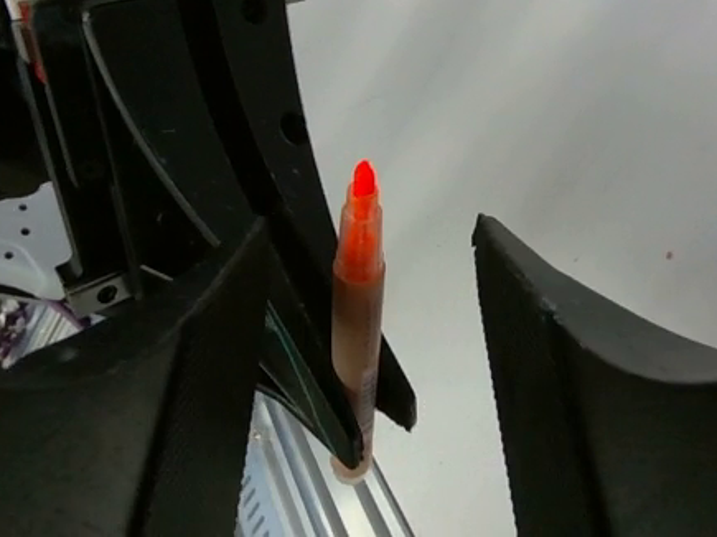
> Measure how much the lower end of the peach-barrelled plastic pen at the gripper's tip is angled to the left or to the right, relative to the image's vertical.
0 deg
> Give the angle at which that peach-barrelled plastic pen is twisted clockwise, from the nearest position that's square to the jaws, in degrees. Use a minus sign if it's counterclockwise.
1
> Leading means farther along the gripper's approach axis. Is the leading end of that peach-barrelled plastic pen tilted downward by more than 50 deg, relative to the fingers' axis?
no
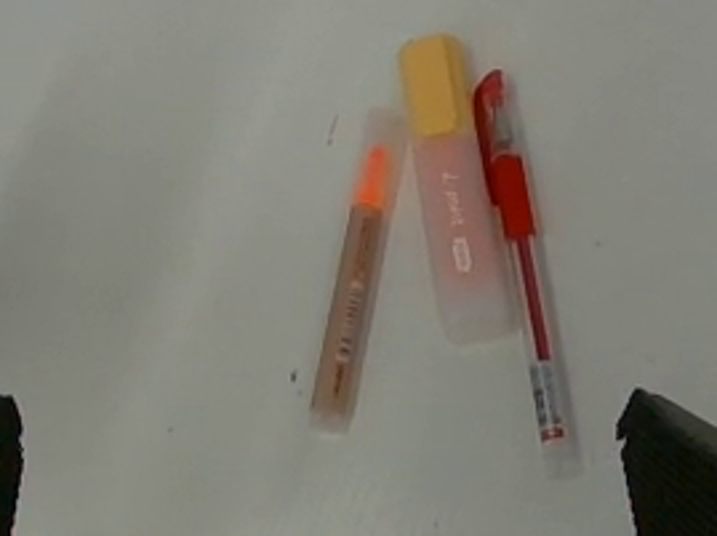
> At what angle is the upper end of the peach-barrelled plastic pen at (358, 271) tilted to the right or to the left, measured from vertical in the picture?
10 deg to the right
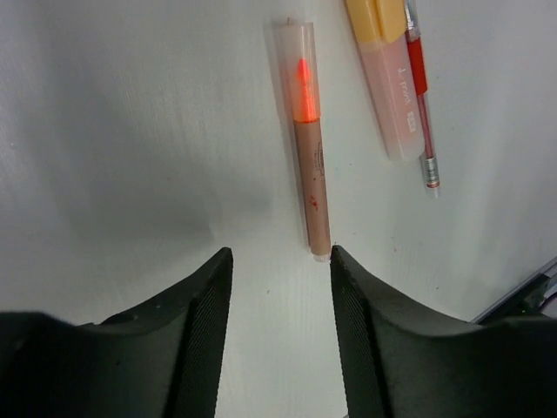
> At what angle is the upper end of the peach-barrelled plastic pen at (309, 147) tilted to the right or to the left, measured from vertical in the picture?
6 deg to the left
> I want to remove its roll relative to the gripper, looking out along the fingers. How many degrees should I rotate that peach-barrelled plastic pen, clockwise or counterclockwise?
turn it 8 deg clockwise
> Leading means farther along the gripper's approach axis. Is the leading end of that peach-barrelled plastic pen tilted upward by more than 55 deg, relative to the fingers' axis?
yes
